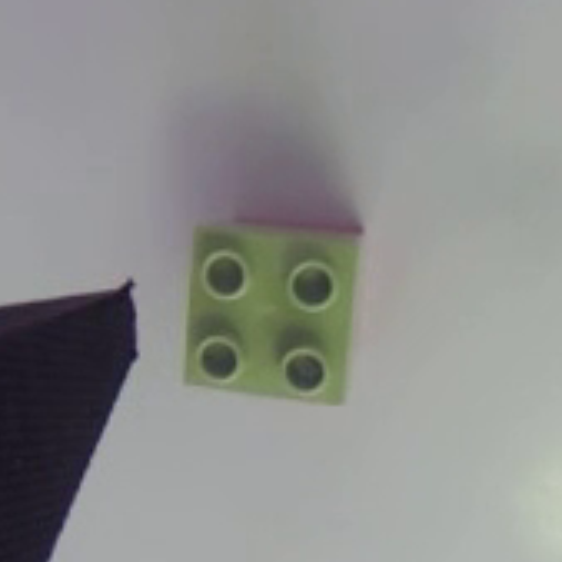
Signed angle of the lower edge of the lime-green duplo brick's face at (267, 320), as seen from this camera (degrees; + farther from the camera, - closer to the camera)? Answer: 8
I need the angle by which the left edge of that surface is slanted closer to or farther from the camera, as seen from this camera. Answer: farther from the camera by 12°
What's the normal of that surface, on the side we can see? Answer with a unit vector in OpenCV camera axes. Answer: x=-0.19, y=0.08, z=-0.98
